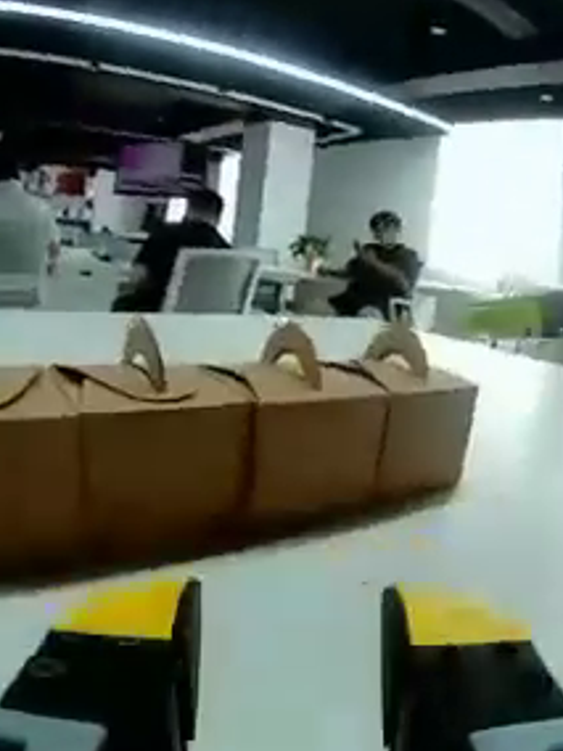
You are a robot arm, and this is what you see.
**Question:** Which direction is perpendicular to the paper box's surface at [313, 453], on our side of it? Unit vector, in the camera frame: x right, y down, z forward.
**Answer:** [0.52, 0.25, -0.81]

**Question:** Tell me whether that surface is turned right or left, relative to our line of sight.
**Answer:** Right

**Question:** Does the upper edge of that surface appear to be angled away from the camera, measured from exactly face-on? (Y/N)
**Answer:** N

